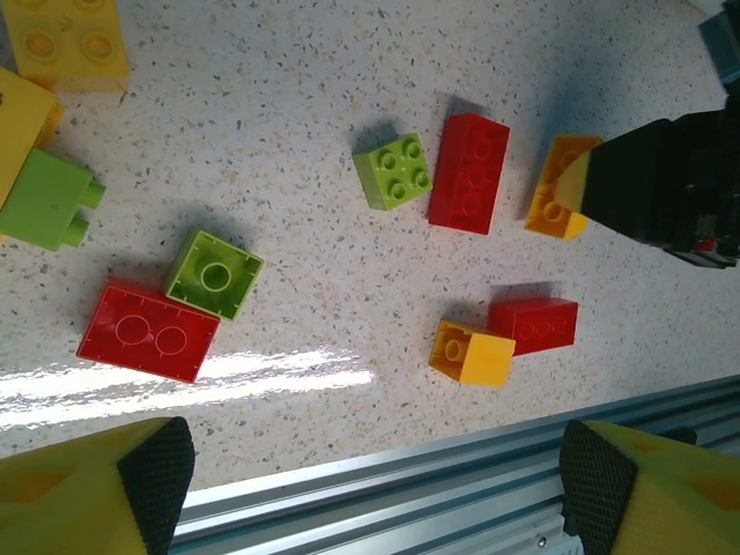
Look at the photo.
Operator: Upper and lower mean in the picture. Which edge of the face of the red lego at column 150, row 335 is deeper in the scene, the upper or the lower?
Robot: Lower.
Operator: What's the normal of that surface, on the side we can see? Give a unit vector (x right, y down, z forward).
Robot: [0.44, 0.15, -0.88]
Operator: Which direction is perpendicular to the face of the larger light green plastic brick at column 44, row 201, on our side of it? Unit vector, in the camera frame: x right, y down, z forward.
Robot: [0.47, 0.19, -0.86]
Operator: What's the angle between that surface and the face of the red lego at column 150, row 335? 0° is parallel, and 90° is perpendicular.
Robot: 3°.
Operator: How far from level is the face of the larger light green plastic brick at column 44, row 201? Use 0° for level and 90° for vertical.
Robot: 0°.
